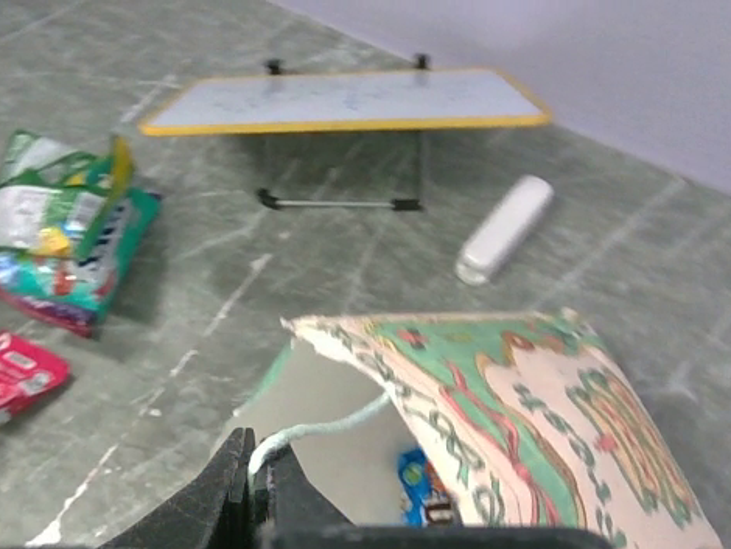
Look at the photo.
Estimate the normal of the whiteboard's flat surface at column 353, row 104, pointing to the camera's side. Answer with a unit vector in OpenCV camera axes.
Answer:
[0.02, -0.90, -0.43]
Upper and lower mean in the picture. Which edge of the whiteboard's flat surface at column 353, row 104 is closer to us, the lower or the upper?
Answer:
lower
